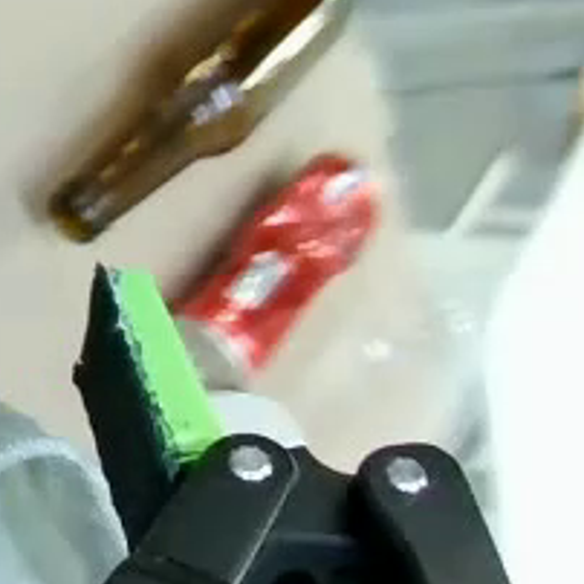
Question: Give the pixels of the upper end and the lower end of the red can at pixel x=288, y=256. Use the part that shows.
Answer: x=363, y=167 and x=209, y=343

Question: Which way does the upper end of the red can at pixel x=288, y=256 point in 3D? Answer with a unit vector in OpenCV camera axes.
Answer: x=0.58, y=-0.65, z=0.50

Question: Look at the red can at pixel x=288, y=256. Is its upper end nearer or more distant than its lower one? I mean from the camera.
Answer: more distant

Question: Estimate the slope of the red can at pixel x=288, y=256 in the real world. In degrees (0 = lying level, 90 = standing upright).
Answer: 5 degrees

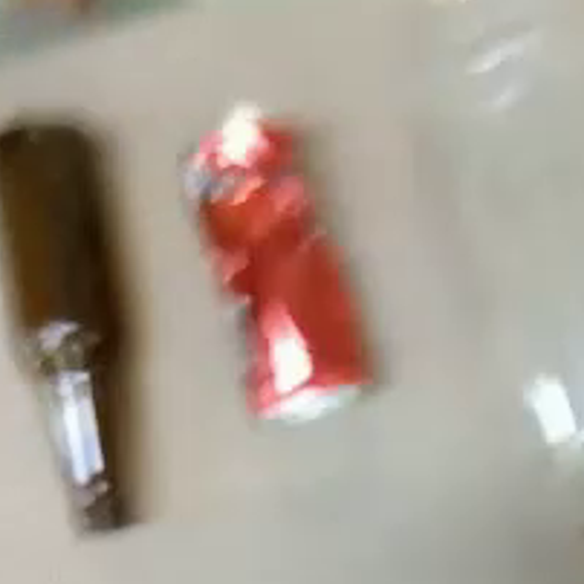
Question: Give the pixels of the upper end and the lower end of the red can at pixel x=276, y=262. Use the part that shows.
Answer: x=225, y=110 and x=327, y=413

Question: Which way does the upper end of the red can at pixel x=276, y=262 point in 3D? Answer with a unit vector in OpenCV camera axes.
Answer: x=-0.32, y=-0.93, z=0.20

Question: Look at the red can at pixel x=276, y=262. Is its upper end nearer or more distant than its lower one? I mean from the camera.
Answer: more distant

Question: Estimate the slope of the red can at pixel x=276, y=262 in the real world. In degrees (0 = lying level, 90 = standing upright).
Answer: 2 degrees

